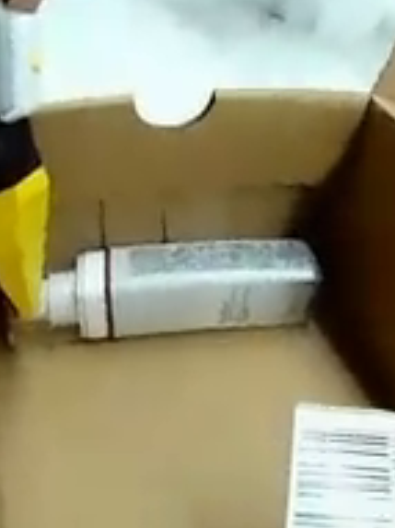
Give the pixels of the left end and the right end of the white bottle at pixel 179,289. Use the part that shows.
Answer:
41,302 and 319,282
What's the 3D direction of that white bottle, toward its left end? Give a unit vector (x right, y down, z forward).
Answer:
x=-0.99, y=0.04, z=-0.13
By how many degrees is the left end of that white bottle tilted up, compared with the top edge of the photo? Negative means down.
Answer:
-4
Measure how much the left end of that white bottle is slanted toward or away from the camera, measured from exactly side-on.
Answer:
toward the camera by 6 deg
